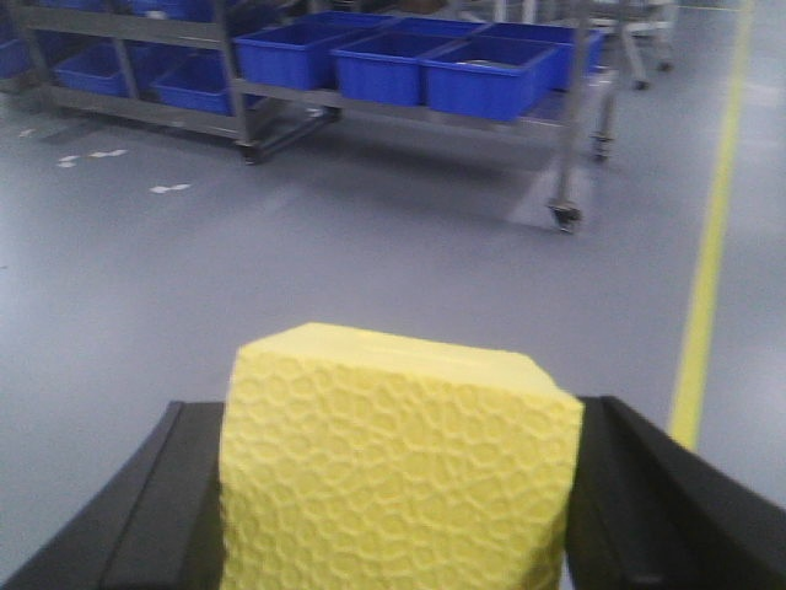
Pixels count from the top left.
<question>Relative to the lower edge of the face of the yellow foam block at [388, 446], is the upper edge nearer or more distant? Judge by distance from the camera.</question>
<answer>Nearer.</answer>
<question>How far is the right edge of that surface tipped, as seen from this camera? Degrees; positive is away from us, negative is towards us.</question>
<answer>-2</answer>
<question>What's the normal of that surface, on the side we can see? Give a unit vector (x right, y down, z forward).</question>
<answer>(-0.02, 0.17, -0.98)</answer>
